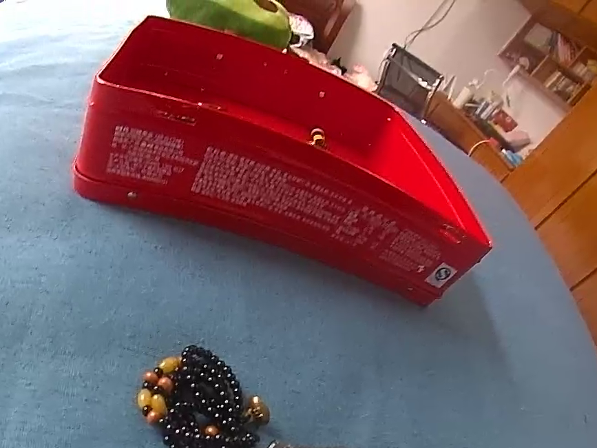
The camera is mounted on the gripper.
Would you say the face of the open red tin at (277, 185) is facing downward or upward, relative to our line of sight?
downward

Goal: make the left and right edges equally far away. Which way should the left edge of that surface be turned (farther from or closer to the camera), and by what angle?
turn it farther from the camera by 7°

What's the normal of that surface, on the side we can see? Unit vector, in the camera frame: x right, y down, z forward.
[0.13, 0.59, -0.80]

